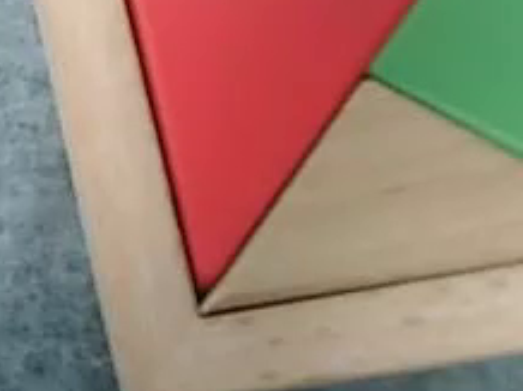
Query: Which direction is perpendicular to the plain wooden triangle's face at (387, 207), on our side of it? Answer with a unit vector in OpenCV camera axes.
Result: x=0.16, y=-0.19, z=-0.97
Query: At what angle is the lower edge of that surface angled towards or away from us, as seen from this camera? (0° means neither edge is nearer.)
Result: 11 deg towards.
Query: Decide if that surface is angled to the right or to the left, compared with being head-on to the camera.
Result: Right.
